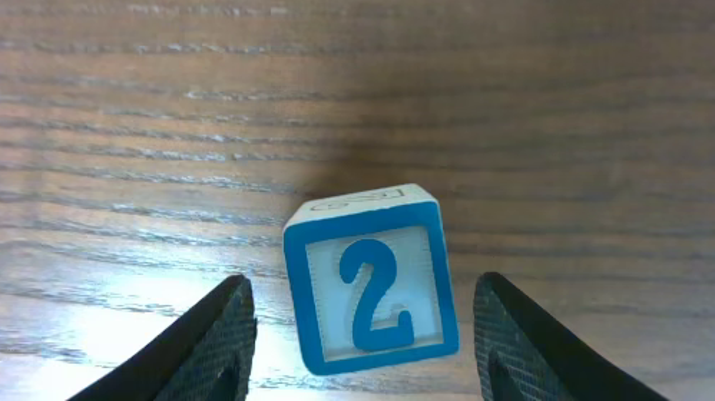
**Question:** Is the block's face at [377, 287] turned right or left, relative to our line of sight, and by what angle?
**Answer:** 3 degrees right

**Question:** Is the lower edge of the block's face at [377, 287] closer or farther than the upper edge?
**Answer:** farther

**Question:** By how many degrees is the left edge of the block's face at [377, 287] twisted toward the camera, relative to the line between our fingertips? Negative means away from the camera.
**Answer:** 1

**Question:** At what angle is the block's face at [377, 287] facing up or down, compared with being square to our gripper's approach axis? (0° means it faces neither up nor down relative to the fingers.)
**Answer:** 25 degrees up

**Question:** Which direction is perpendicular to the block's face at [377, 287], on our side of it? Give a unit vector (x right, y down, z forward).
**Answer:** x=0.00, y=0.12, z=-0.99

